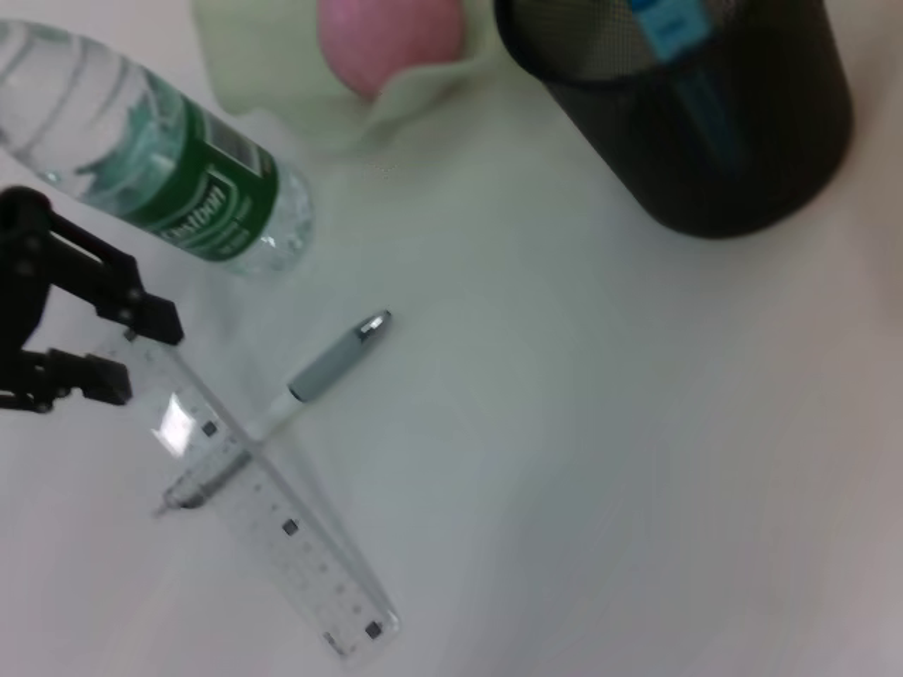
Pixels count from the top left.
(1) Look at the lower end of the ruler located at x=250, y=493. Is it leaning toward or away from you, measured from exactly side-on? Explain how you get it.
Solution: Ends: lower x=378, y=651; upper x=120, y=334
Axis, upper to lower (right, down, forward): (0.63, 0.51, -0.58)
Result: Toward
